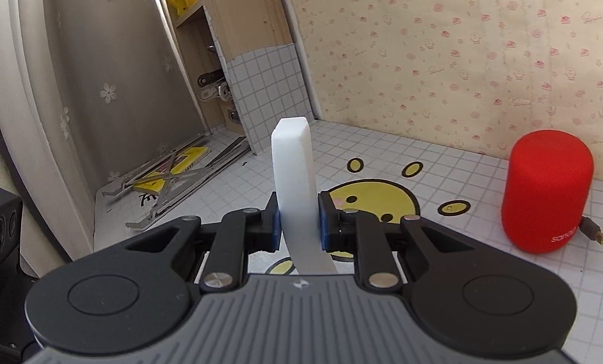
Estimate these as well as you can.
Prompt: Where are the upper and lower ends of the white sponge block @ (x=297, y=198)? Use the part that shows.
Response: (x=288, y=117) and (x=307, y=277)

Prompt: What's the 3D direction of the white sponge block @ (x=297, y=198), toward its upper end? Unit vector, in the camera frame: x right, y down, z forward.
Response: [-0.11, -0.96, -0.25]

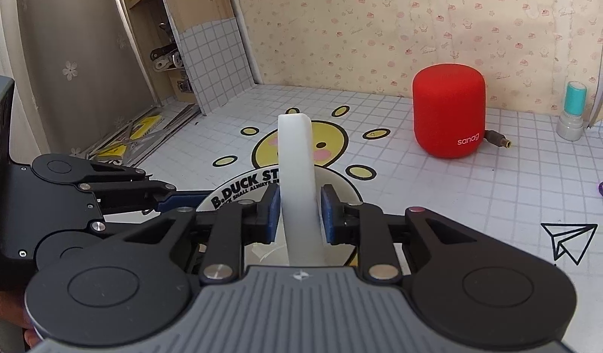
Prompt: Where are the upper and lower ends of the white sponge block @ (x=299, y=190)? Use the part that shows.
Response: (x=293, y=113) and (x=304, y=267)

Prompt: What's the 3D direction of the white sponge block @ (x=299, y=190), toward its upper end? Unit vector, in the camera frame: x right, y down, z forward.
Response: [-0.07, -0.99, -0.16]

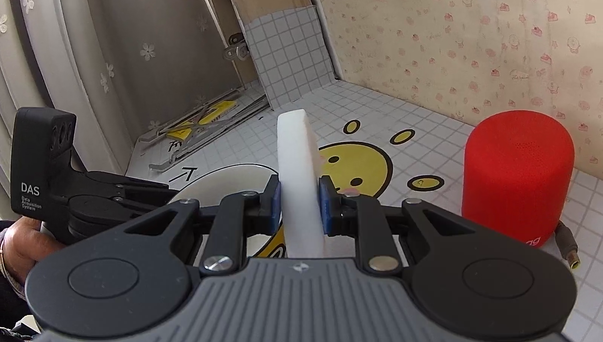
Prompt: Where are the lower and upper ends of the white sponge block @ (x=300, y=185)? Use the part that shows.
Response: (x=306, y=259) and (x=294, y=110)

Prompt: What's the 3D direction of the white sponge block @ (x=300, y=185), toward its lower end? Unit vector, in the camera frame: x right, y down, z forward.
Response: [0.08, 0.85, -0.53]

